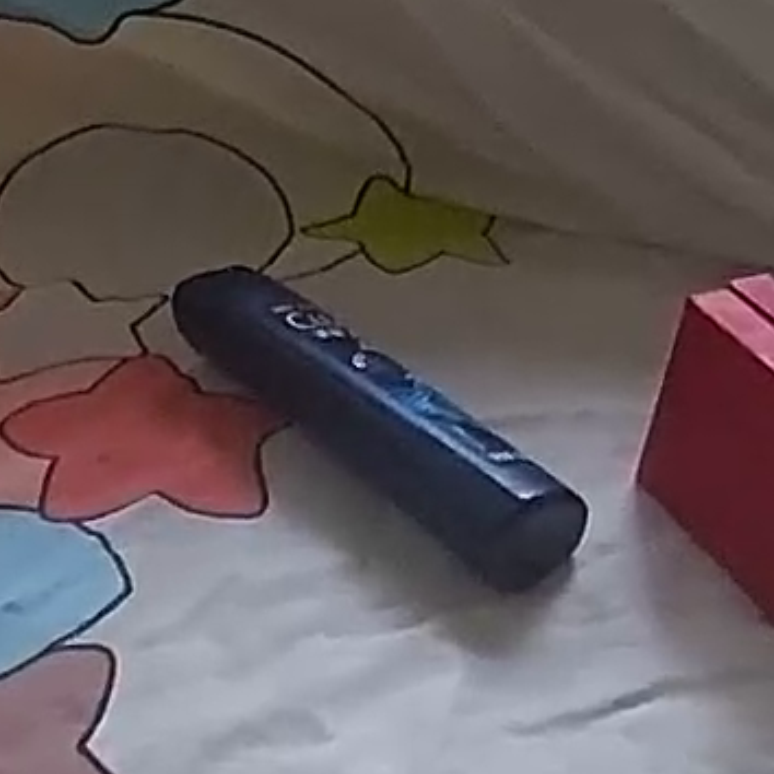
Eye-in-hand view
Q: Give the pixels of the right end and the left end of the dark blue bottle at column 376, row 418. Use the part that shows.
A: column 559, row 571 and column 186, row 276
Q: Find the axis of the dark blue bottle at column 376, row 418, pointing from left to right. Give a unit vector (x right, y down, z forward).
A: (0.65, 0.52, -0.56)
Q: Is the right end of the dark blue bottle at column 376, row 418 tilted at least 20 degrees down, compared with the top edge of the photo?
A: yes
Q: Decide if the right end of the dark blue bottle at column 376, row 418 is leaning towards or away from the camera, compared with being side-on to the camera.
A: towards
